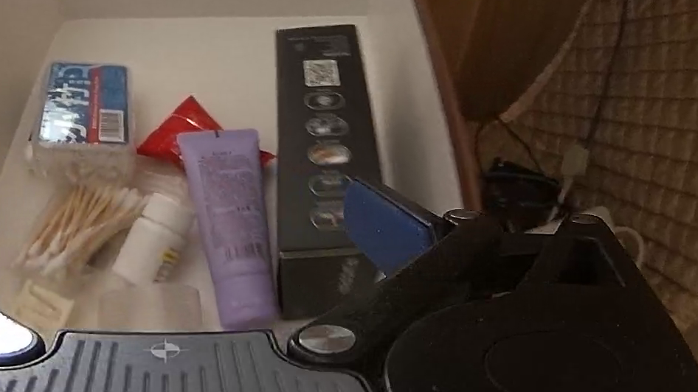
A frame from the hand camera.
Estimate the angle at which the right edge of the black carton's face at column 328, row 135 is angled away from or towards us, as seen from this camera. Away by 1°.
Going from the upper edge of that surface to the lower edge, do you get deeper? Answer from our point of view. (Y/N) N
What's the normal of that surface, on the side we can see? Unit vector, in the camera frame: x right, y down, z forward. [0.05, -0.50, -0.86]
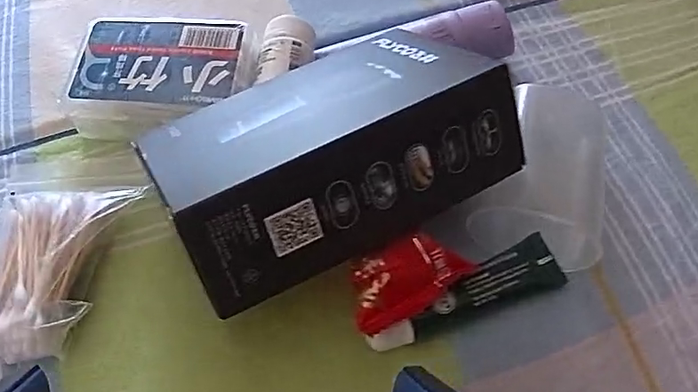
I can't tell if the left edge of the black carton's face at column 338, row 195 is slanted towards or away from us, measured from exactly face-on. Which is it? Towards.
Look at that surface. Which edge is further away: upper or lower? Lower.
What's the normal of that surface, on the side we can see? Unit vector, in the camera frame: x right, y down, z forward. [0.44, 0.32, -0.84]
